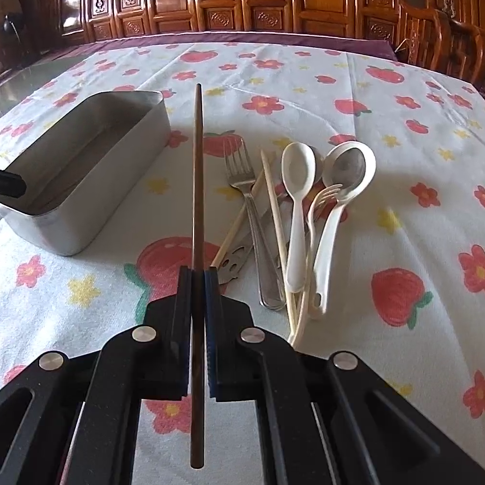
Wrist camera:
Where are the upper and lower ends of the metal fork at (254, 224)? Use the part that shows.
(230, 138) and (276, 310)
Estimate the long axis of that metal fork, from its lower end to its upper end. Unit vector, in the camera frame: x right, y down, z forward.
x=-0.17, y=-0.79, z=0.59
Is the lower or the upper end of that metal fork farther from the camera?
The upper end.
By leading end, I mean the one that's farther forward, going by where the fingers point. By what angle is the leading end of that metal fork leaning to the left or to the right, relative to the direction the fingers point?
To the left by 5 degrees.
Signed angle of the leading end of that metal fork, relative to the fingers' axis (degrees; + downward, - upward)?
-30
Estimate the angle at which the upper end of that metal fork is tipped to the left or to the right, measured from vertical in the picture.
To the left by 15 degrees.
